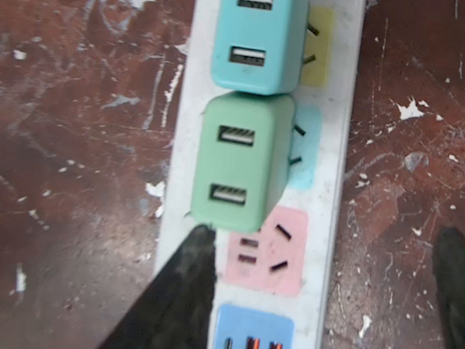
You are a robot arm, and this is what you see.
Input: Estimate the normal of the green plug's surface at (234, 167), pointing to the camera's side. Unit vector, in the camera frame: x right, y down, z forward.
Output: [-0.29, 0.23, -0.93]
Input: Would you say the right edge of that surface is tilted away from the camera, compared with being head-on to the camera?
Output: No
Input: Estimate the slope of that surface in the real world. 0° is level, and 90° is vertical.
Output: 1°
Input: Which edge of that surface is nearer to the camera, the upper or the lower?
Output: The upper edge
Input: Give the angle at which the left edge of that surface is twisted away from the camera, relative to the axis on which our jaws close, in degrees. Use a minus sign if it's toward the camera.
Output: 6
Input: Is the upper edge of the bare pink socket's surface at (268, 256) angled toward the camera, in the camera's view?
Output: Yes
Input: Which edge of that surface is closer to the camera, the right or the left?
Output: The right edge
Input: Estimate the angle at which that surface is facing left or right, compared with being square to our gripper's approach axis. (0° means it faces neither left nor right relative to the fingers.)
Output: Left by 7°
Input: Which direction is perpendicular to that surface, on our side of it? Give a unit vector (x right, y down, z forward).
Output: [-0.29, 0.24, -0.93]
